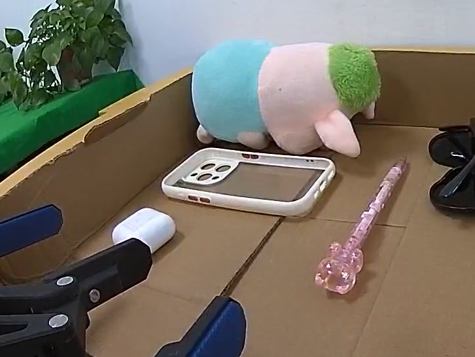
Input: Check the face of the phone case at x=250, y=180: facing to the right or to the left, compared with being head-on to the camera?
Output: Left
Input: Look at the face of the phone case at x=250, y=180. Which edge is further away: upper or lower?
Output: Upper
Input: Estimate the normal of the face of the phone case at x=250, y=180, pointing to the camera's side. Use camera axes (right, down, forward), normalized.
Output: x=-0.24, y=-0.85, z=-0.46
